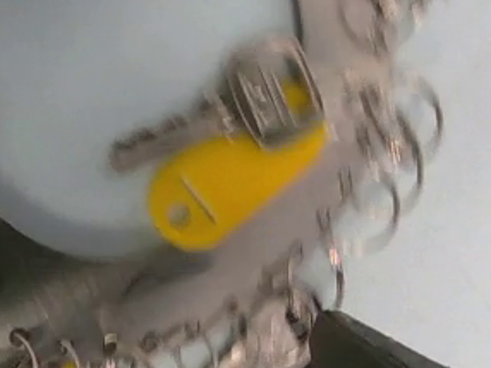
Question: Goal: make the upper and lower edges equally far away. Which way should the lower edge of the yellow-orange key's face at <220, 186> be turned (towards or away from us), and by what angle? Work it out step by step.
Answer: Normal (right, down, forward): x=0.44, y=0.21, z=-0.87
Result: turn it 13 degrees towards us

